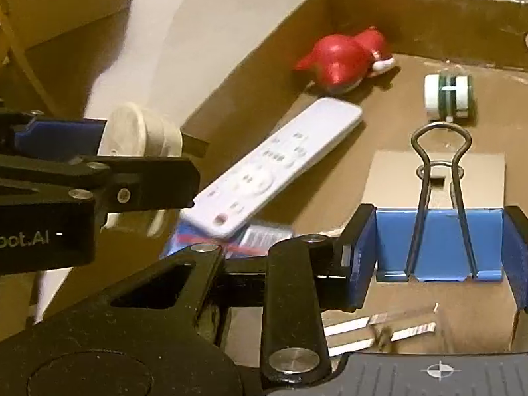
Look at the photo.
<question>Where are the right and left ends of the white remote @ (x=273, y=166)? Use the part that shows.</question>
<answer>(x=353, y=99) and (x=194, y=234)</answer>
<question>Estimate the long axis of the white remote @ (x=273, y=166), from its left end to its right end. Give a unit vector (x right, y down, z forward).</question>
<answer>x=0.65, y=-0.58, z=0.48</answer>
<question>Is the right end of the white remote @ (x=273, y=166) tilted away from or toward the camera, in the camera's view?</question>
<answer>Away</answer>
